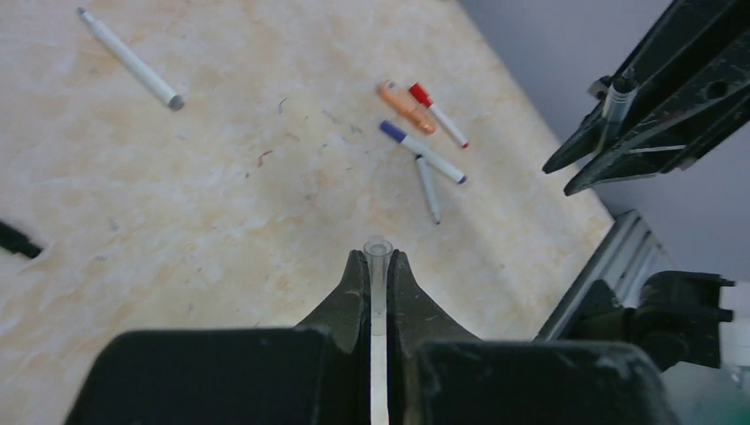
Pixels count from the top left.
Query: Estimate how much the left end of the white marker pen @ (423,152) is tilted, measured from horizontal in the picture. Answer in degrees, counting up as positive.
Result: 34
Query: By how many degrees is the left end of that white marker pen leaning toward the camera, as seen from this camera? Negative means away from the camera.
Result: 16
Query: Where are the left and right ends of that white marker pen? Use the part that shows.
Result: (381,123) and (465,180)
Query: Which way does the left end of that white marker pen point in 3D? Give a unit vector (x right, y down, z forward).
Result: (-0.83, -0.50, -0.25)
